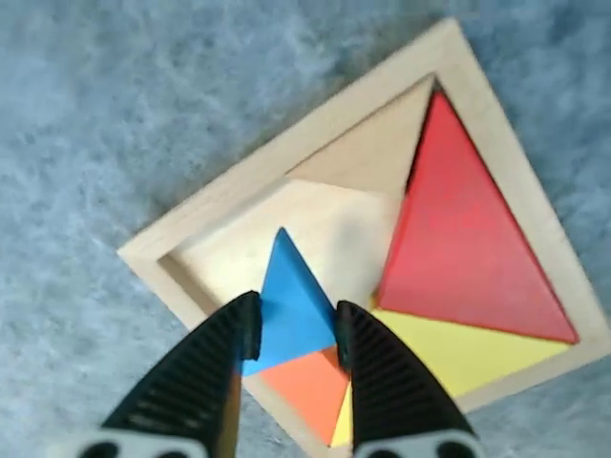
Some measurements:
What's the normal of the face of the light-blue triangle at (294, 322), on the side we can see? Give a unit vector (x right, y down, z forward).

[-0.25, 0.30, -0.92]

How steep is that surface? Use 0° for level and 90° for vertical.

14 deg

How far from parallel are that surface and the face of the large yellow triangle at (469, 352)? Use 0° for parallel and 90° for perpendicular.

15 deg

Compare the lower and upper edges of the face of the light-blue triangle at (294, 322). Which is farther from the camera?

lower

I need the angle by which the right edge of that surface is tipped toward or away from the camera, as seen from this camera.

18 deg toward

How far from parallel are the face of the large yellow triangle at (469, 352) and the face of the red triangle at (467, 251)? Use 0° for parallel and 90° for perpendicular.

1 deg

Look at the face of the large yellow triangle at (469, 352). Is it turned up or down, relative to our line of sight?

down

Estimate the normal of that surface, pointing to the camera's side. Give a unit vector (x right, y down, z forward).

[-0.05, 0.44, -0.90]

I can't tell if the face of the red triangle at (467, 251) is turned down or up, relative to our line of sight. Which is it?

down

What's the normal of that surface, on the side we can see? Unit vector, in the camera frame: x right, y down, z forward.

[-0.04, 0.43, -0.90]

